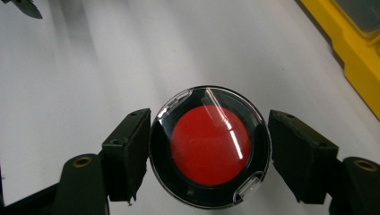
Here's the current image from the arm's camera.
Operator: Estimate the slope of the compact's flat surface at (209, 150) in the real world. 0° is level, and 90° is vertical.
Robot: 5°
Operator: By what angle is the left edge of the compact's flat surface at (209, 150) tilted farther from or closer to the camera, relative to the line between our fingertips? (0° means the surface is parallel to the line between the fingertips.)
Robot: 0°
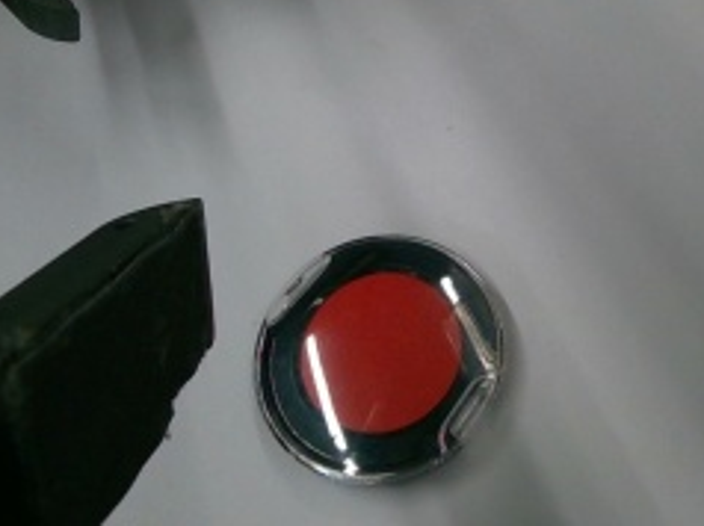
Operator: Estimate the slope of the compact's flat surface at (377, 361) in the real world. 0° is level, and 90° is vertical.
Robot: 1°
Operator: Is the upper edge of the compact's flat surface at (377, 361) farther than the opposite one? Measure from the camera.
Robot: Yes
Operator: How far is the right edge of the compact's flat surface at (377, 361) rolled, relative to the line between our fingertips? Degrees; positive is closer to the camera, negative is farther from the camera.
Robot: 5
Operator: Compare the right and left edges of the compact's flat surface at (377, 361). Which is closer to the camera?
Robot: The right edge
